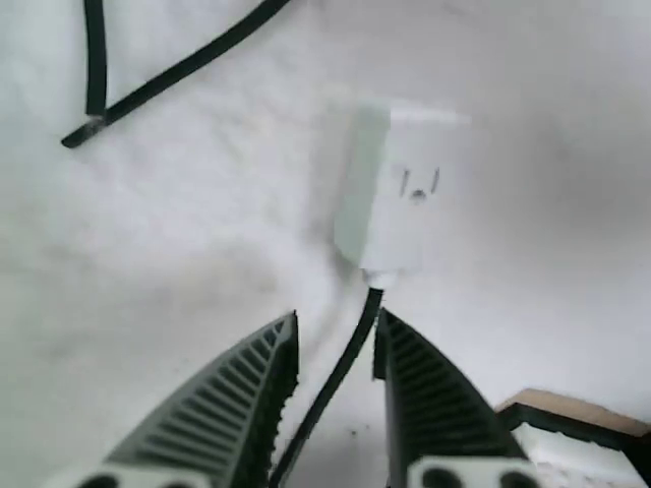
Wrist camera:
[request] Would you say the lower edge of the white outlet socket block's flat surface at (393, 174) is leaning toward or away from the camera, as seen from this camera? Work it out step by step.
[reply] Normal (right, down, forward): [-0.03, 0.31, -0.95]
Result: away from the camera
